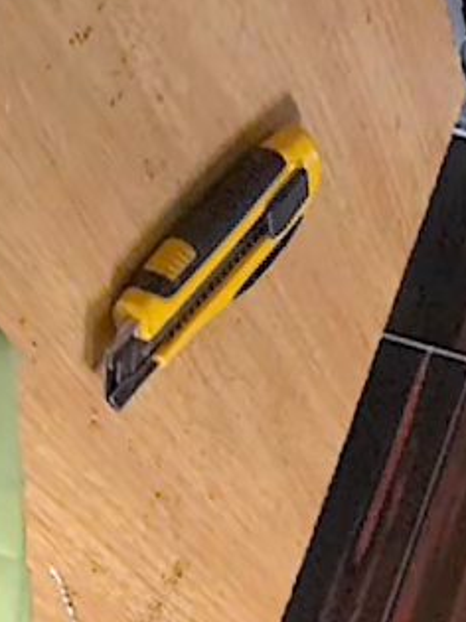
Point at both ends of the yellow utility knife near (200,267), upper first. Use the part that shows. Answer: (311,140) and (94,389)
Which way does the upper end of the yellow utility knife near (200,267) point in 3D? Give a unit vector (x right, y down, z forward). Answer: (0.51, -0.53, 0.68)
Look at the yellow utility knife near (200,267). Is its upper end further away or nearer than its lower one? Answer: further away
